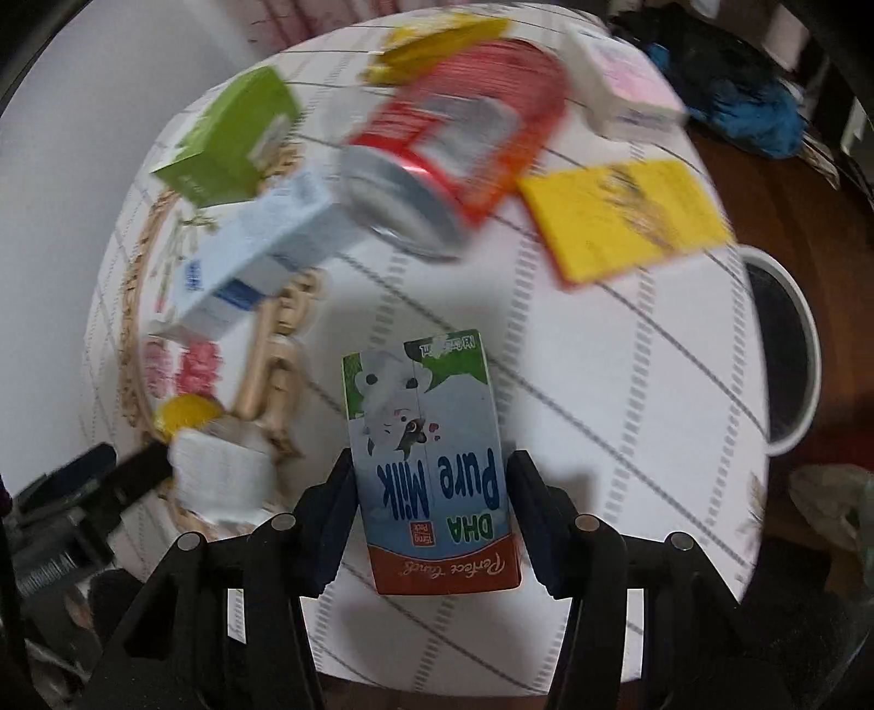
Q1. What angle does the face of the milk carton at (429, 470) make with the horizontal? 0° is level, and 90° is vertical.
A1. 4 deg

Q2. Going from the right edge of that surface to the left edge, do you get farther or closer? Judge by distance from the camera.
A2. farther

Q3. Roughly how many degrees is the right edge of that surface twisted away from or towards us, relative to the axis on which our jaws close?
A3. towards us by 8 deg

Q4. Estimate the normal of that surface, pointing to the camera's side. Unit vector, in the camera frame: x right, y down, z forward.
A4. x=-0.13, y=-0.25, z=-0.96

